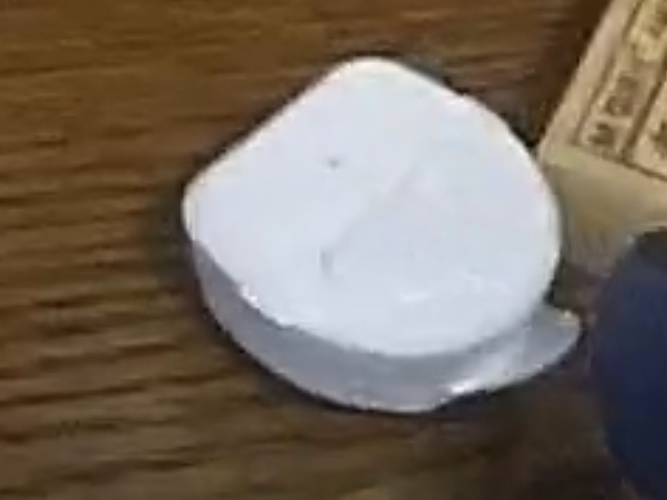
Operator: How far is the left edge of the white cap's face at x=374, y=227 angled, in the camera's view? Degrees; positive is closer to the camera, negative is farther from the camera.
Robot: 7
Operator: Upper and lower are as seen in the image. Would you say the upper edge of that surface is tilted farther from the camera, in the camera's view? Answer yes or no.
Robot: yes
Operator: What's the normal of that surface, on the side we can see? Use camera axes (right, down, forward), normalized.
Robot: x=0.08, y=-0.57, z=-0.82
